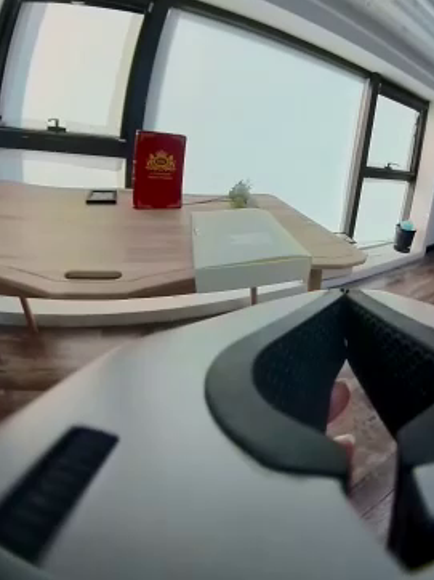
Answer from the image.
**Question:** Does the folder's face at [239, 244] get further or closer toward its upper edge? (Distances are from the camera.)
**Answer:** Further.

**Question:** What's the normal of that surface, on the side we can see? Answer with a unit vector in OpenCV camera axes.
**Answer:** x=-0.03, y=-0.80, z=-0.60

